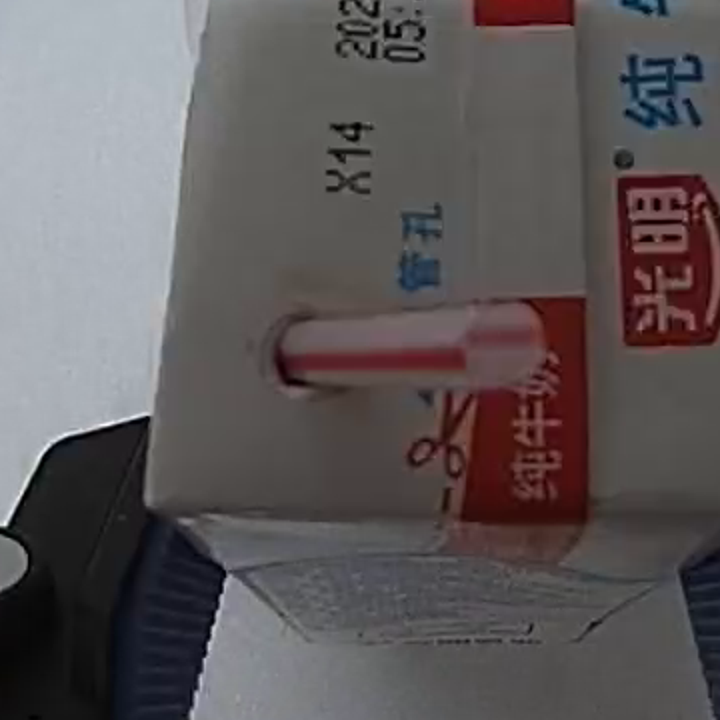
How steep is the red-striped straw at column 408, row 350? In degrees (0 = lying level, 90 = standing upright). 2°
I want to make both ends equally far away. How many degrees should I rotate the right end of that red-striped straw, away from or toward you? turn it away from me by 5°
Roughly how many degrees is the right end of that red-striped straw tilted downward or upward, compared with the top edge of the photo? up by 2°
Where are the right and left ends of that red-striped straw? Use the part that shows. column 543, row 343 and column 272, row 354
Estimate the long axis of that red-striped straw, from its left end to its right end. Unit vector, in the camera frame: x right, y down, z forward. [0.99, -0.04, -0.13]
